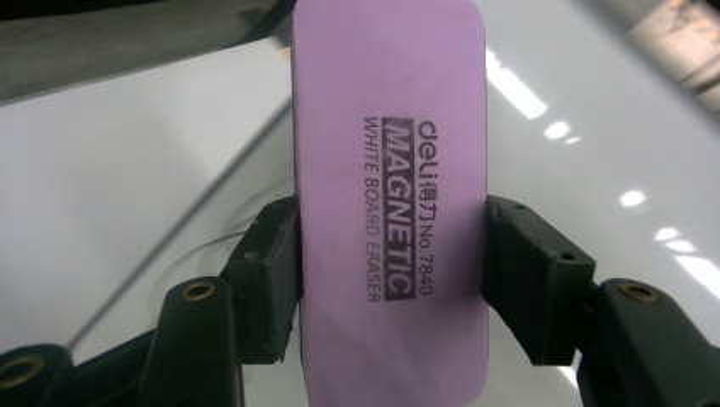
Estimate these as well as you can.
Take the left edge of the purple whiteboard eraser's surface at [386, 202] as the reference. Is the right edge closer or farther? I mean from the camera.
Farther.
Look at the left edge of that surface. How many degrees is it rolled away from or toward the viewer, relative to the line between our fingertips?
Toward by 7 degrees.
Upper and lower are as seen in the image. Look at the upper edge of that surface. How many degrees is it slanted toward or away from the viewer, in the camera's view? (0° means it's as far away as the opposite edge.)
Toward by 3 degrees.
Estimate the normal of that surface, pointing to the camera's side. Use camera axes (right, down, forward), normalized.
(0.14, 0.06, -0.99)
